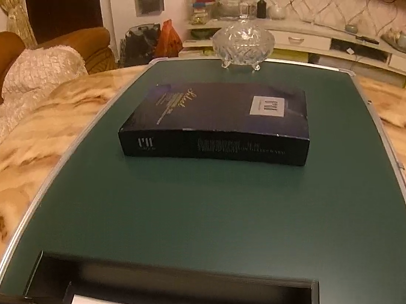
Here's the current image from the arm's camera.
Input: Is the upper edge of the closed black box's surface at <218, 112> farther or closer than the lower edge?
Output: farther
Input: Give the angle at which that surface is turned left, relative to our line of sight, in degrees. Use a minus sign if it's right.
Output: 5
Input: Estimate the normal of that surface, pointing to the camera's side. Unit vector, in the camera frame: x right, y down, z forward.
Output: x=-0.09, y=-0.79, z=-0.61
